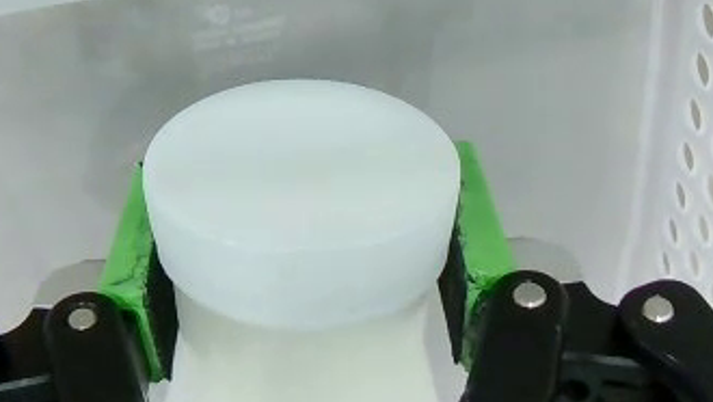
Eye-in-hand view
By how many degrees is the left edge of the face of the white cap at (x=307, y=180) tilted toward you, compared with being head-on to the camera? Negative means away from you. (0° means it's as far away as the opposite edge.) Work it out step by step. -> Normal (right, down, forward): (0.04, -0.63, -0.77)
Result: 0
